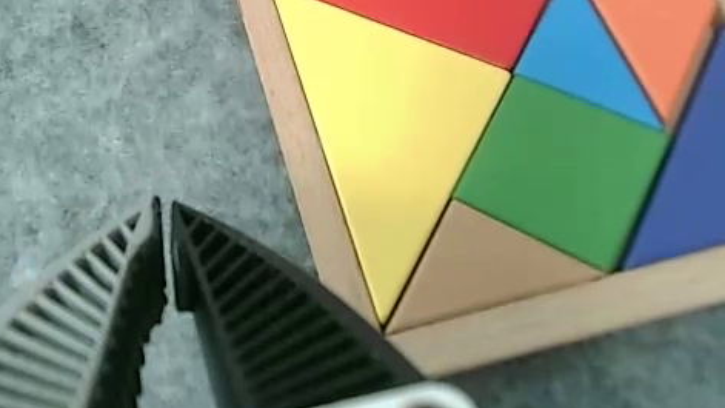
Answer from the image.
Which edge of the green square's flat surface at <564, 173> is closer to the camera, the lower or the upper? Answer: the lower edge
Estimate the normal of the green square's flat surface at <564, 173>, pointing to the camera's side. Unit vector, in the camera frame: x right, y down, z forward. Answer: (-0.04, -0.29, -0.96)
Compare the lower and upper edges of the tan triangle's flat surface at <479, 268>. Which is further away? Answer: the upper edge
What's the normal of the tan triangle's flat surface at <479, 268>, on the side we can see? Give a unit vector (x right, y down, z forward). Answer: (-0.04, -0.27, -0.96)
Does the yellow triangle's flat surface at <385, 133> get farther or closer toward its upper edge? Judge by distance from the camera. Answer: farther
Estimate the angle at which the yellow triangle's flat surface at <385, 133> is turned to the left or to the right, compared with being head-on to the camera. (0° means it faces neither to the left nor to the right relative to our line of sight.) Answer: 2° to the left
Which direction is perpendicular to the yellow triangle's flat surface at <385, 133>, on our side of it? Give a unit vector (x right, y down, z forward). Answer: (-0.06, -0.28, -0.96)
